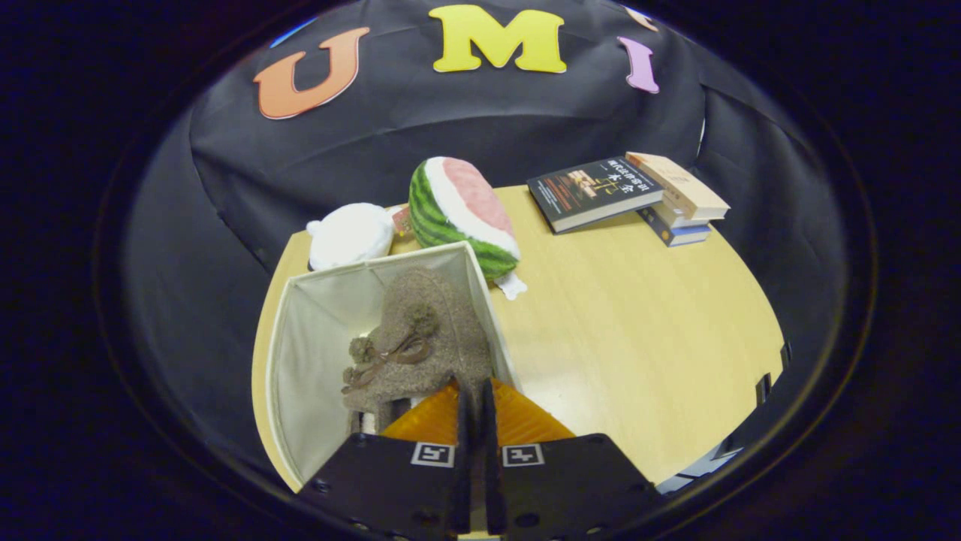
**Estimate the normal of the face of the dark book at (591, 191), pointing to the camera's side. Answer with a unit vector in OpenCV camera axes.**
x=-0.37, y=-0.51, z=-0.78

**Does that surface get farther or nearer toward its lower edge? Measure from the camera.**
nearer

